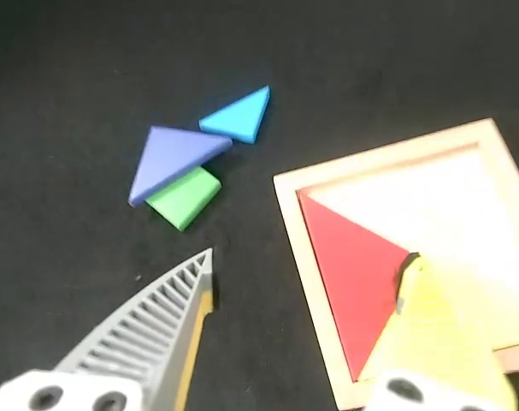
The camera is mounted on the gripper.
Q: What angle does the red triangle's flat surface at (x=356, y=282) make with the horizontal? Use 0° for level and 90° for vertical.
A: 0°
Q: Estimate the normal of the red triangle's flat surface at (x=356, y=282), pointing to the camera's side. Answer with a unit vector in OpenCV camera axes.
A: [-0.08, -0.27, -0.96]
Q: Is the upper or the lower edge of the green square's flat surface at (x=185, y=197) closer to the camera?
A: lower
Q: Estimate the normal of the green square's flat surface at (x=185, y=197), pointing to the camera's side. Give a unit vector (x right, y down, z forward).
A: [-0.06, -0.27, -0.96]
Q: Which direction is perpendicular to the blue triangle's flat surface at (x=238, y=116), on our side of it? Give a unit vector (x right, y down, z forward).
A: [-0.06, -0.28, -0.96]
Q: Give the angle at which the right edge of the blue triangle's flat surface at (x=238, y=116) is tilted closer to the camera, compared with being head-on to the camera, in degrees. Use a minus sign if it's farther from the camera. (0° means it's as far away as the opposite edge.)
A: 8
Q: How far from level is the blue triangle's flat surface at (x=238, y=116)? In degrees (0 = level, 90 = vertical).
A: 1°
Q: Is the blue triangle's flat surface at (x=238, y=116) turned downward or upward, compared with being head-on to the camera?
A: up
